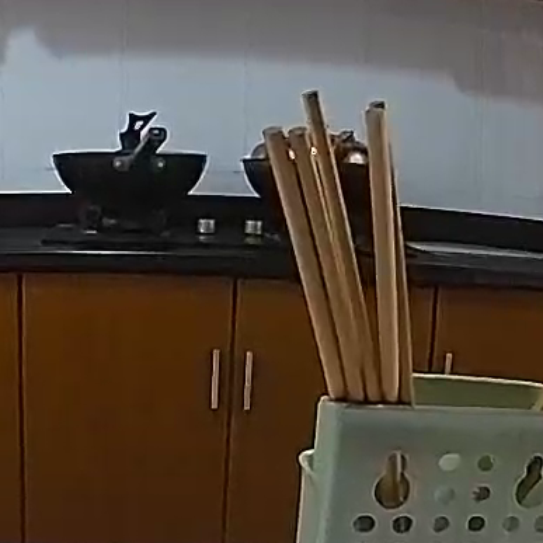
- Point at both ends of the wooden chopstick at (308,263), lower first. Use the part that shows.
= (341,400) and (272,127)
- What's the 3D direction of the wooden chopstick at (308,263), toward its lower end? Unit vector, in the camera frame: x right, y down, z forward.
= (0.23, 0.84, 0.49)
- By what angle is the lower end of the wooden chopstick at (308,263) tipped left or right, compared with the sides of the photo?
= Right by 14 degrees
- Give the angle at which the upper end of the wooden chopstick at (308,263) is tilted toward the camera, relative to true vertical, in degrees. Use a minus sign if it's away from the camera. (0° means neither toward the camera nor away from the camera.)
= 27
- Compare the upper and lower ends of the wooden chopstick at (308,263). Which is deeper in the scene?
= Lower
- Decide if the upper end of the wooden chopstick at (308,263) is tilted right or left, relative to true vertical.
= Left
